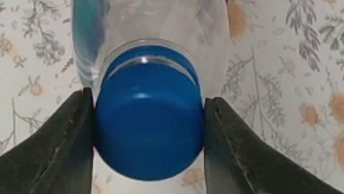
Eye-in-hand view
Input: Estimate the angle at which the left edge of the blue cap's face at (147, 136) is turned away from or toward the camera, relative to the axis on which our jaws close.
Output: 1 deg toward
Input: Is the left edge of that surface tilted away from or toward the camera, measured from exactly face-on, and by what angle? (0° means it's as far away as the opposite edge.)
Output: 0 deg
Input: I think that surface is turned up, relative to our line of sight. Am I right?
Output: No
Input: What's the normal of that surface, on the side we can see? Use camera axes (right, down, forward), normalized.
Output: [0.04, 0.56, -0.83]
